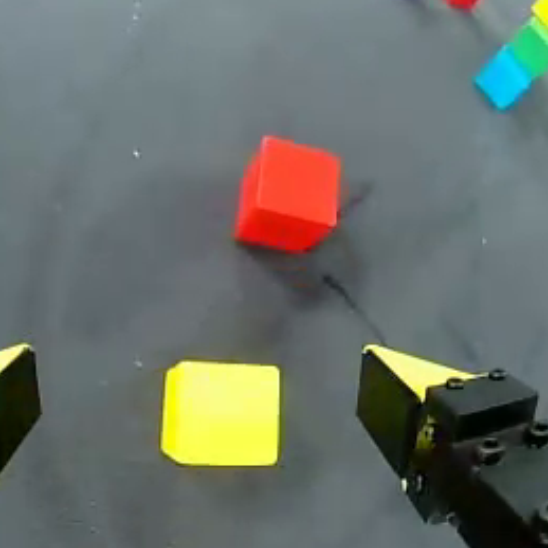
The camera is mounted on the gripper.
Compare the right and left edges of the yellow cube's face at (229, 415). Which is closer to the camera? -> left
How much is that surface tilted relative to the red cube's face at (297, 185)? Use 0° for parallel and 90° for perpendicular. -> 3°
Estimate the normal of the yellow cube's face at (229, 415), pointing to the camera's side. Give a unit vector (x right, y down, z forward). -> x=0.34, y=-0.32, z=-0.88
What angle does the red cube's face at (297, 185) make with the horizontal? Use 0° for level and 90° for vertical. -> 2°
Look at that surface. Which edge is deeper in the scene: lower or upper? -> upper
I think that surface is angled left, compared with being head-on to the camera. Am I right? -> no
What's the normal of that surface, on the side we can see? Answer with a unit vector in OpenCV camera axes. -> x=0.33, y=-0.28, z=-0.90
